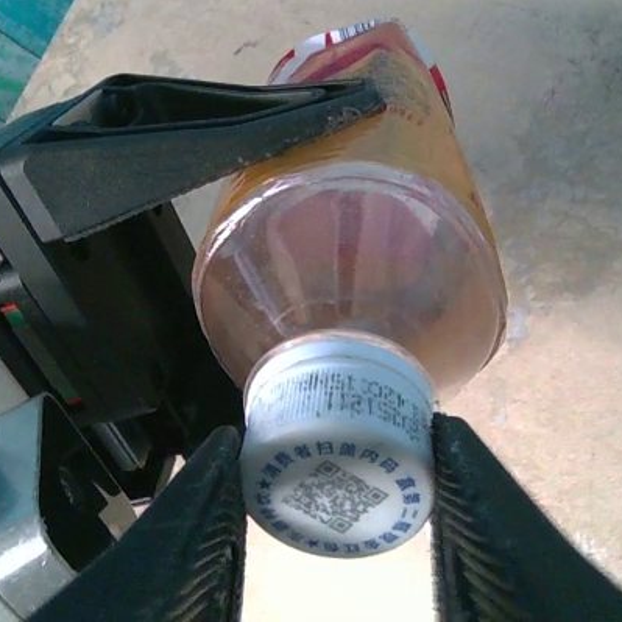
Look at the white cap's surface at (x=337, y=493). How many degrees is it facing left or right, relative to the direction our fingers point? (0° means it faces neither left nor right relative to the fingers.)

left by 3 degrees

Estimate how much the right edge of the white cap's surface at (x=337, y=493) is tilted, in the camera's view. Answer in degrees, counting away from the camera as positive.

-6

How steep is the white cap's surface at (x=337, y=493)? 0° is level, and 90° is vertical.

51 degrees

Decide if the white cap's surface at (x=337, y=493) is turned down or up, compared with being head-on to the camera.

down

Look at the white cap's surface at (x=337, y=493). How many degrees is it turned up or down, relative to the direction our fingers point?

0 degrees

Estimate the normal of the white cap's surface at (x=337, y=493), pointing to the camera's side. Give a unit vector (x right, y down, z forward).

x=-0.10, y=0.56, z=-0.82

